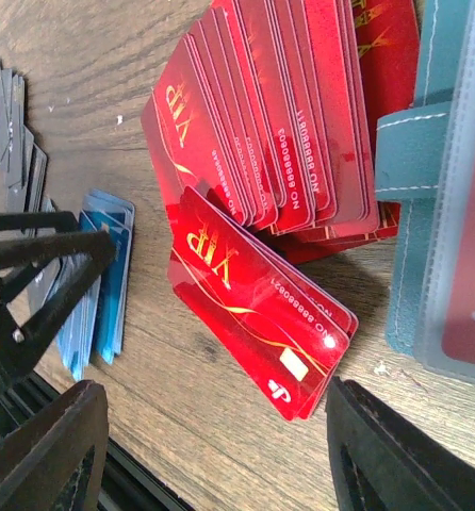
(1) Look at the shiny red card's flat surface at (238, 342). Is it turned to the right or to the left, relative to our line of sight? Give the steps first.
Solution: Normal (right, down, forward): (-0.72, 0.25, -0.64)
Result: to the left
